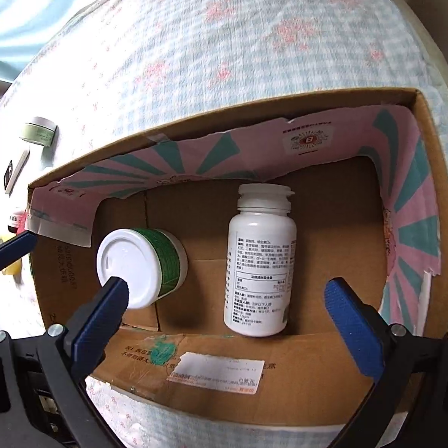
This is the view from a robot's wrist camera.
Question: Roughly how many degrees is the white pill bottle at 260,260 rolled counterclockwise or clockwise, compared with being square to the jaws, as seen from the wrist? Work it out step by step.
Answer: Ends: upper 263,183; lower 255,337
Axis, lower to upper (right, down, forward): x=0.04, y=-1.00, z=0.03
Fingers: x=0.00, y=-0.30, z=0.95
Result: clockwise by 3 degrees

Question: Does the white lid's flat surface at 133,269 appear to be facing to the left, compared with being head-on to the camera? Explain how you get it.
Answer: Normal (right, down, forward): x=-0.31, y=-0.01, z=-0.95
Result: yes

